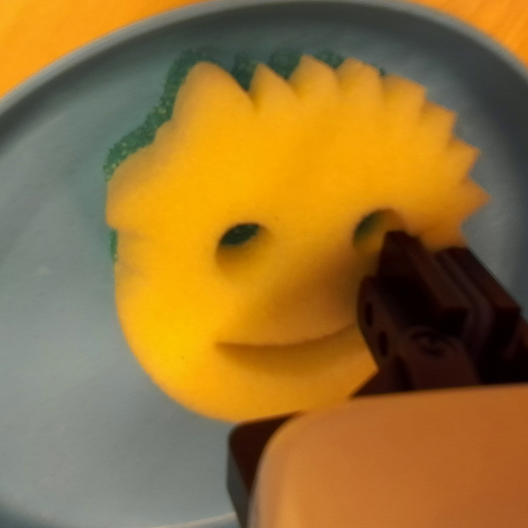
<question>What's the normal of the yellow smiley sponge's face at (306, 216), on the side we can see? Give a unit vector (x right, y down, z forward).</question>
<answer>x=0.34, y=0.49, z=-0.80</answer>
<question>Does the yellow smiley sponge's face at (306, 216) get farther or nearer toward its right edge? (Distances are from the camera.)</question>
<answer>Farther</answer>
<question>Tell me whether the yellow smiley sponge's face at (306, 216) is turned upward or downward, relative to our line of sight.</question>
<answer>Down</answer>
